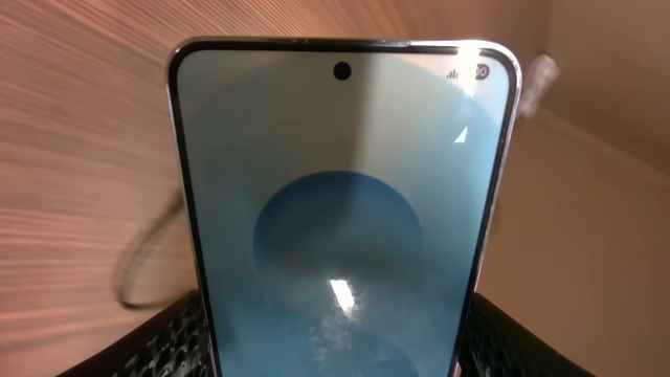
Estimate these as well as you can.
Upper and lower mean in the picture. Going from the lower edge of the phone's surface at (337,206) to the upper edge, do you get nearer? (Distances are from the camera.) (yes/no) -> Yes.
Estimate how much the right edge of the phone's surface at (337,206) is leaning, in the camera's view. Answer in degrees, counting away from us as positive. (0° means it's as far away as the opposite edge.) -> 0
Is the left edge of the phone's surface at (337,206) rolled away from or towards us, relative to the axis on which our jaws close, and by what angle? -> 1 deg away from us.
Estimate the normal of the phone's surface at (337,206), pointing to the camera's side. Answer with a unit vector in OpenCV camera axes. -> (-0.01, 0.36, -0.93)
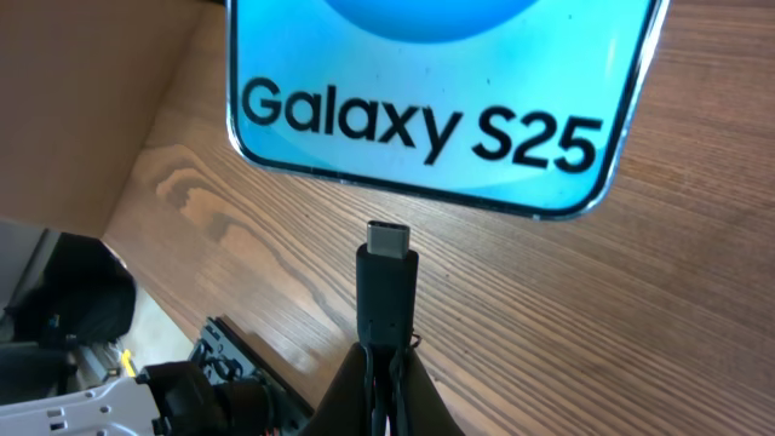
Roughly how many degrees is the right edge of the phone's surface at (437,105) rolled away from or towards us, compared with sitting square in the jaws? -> 15 deg towards us.
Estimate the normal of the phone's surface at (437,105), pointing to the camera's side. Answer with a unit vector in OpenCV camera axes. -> (-0.26, 0.26, -0.93)
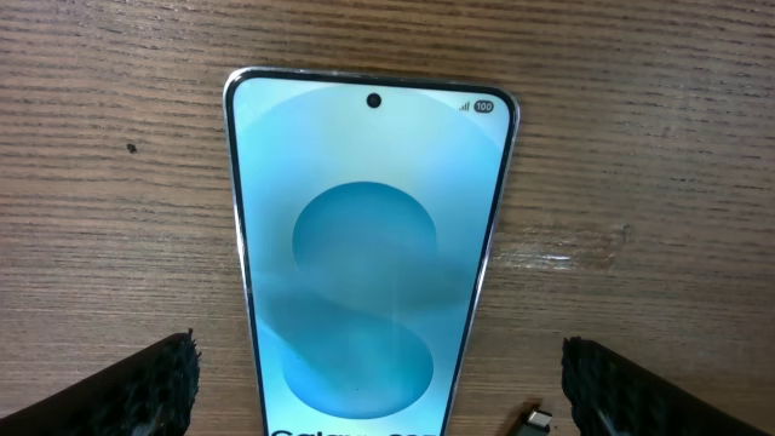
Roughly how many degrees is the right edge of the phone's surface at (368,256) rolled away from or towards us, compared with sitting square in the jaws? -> 2 deg away from us.
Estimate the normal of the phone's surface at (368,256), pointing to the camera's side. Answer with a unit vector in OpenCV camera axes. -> (0.02, 0.46, -0.89)
